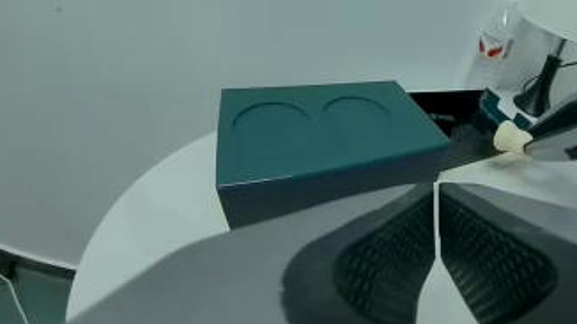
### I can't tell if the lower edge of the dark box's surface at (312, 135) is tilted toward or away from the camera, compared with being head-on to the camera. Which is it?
toward the camera

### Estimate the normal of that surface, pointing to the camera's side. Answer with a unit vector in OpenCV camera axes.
x=-0.02, y=-0.69, z=-0.73

